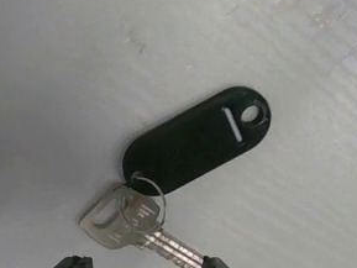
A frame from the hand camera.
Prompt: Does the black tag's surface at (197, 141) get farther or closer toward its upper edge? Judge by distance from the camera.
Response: closer

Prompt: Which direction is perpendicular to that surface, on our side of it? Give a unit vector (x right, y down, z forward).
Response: [0.22, 0.45, -0.87]

